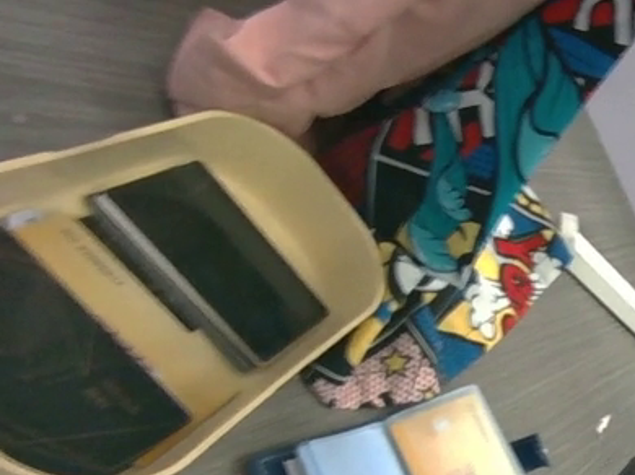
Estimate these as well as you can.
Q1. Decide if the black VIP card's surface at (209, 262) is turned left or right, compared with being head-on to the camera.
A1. right

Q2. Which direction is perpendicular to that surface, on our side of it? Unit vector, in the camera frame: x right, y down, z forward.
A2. (0.61, -0.45, -0.66)

